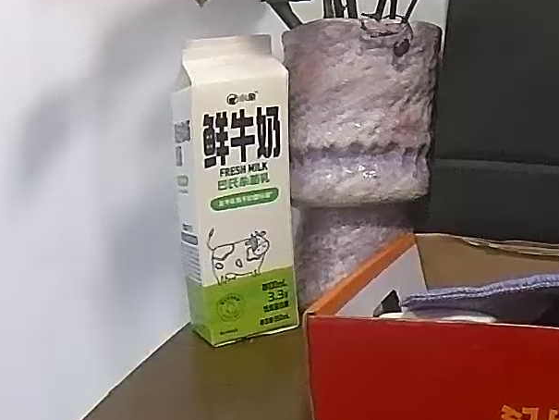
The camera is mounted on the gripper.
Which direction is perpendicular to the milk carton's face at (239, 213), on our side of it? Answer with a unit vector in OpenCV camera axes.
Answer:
[0.33, 0.07, -0.94]
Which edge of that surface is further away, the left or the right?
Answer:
Right
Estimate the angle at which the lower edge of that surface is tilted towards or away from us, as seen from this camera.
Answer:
4° away
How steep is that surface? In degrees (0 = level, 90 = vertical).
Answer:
89°
